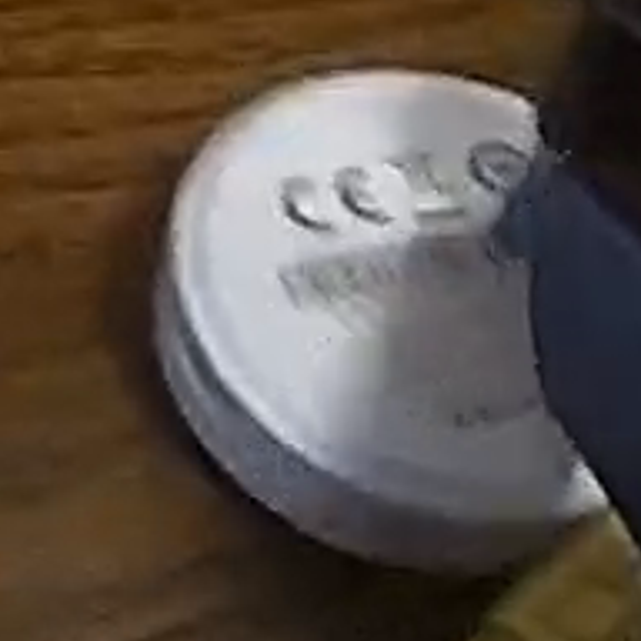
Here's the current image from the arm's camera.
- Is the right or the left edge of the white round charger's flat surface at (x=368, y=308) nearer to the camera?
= Left
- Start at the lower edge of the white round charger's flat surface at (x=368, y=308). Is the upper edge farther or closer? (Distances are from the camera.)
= Farther
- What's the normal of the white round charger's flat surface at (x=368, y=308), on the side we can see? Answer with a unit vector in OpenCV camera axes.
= (0.19, -0.48, -0.86)
